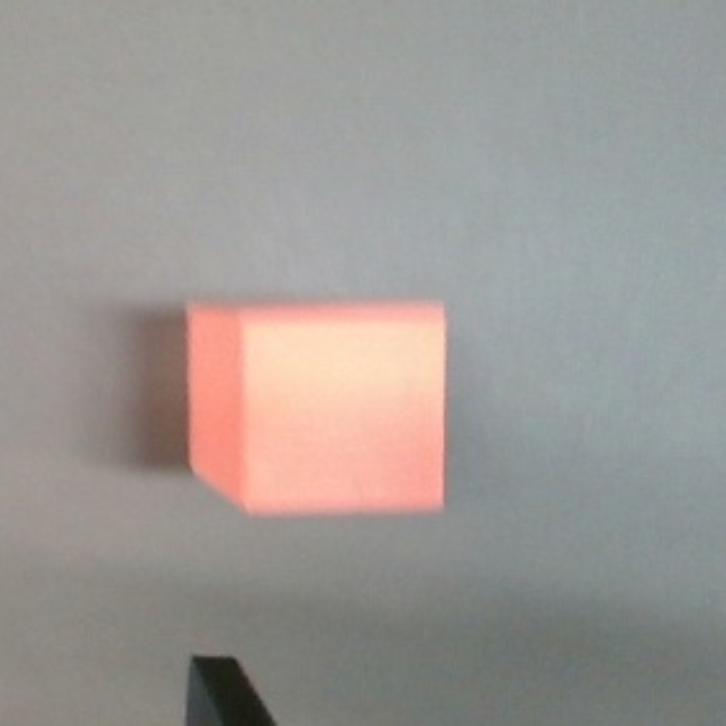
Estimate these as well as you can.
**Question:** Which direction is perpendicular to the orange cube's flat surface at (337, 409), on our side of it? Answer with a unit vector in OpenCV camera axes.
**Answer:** [0.40, 0.14, -0.91]

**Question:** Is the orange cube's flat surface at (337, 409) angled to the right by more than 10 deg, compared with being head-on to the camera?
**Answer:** Yes.

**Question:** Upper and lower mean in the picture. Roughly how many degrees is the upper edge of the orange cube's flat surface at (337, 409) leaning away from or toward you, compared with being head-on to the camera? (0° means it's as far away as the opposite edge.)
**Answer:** Toward by 11 deg.

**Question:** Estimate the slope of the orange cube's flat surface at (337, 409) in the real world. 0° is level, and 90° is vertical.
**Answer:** 3 deg.

